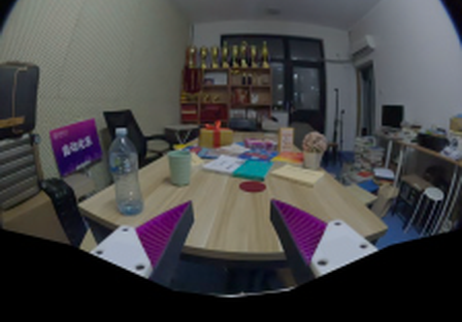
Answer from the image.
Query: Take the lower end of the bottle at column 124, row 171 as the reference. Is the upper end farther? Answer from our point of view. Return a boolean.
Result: False
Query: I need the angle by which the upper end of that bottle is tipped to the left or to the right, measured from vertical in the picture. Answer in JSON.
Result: {"direction": "left", "degrees": 7}
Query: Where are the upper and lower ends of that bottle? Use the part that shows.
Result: column 121, row 128 and column 132, row 214
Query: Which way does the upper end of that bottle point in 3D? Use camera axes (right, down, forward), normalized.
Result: (-0.02, -0.98, -0.20)
